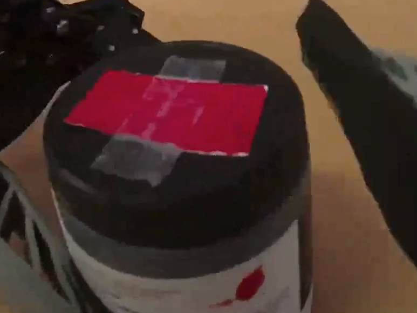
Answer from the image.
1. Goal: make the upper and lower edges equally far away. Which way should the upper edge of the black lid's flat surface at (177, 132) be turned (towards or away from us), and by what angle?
Turn it towards us by 48°.
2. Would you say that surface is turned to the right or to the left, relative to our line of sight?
To the left.
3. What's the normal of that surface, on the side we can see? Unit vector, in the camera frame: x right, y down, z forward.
(-0.10, -0.71, -0.69)
